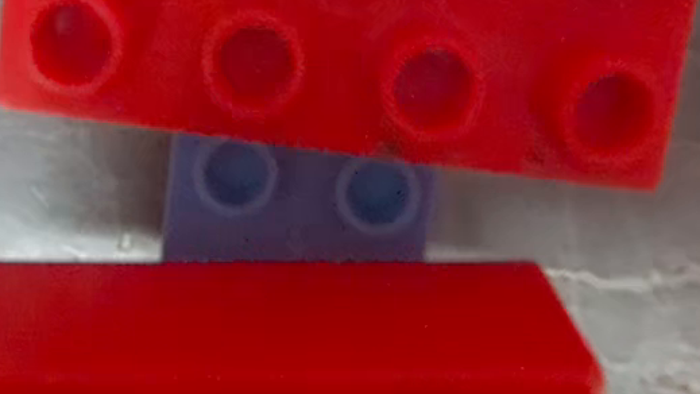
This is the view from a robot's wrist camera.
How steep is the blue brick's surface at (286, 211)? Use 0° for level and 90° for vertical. 4°.
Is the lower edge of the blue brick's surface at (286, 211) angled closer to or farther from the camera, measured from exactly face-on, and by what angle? Farther from the camera by 17°.
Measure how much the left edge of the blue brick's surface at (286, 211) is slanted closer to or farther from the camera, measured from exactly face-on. Closer to the camera by 2°.
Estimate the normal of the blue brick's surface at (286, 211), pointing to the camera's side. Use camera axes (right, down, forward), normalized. x=0.10, y=0.28, z=-0.96
